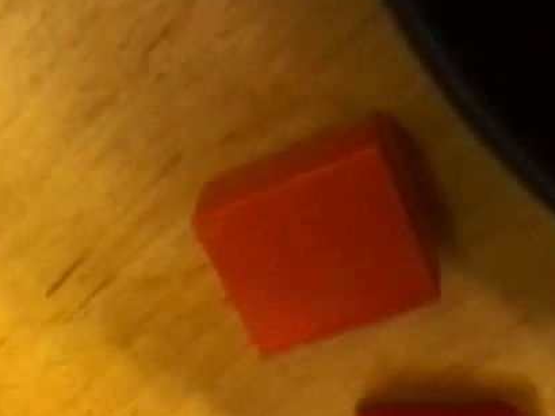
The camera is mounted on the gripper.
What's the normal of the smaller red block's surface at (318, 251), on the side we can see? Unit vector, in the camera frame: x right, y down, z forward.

x=-0.13, y=0.36, z=-0.92

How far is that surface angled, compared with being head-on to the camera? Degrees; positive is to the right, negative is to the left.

-6

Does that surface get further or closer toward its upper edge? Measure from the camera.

Closer

